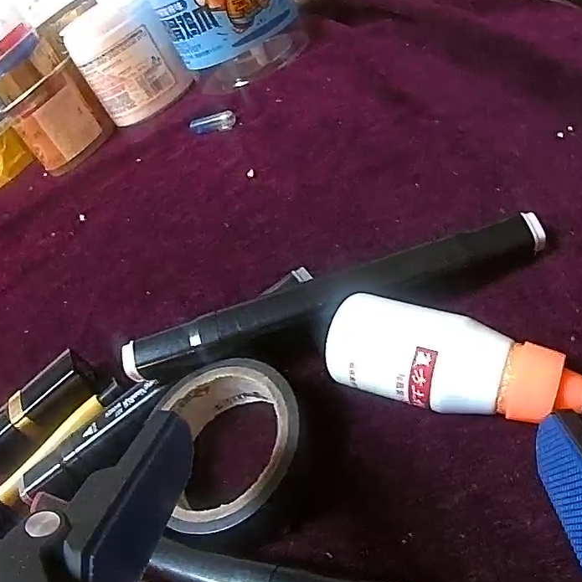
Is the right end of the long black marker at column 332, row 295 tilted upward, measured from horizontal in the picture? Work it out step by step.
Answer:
Ends: right column 542, row 223; left column 123, row 366
Result: yes
